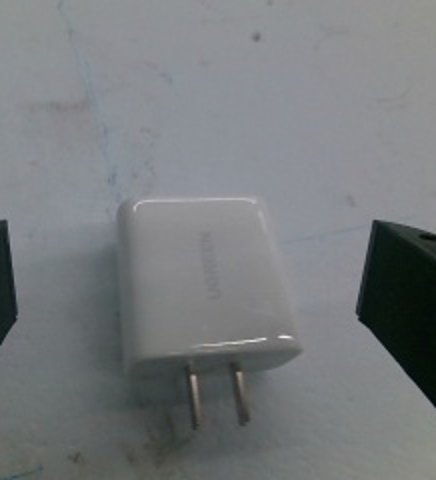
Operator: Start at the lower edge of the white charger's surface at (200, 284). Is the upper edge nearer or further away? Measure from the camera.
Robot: further away
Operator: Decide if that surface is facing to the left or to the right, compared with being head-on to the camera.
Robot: to the right
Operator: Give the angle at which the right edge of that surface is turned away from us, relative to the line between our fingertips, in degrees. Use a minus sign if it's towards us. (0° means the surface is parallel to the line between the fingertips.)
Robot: 5
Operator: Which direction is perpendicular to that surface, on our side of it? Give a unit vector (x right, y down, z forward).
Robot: (0.22, -0.49, -0.84)
